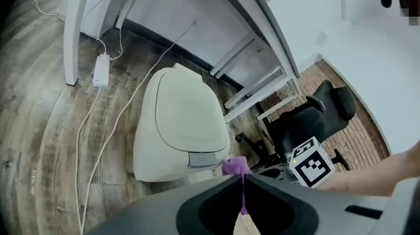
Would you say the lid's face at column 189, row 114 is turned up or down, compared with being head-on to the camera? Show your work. Normal (right, down, forward): x=0.58, y=-0.53, z=-0.62
Result: up
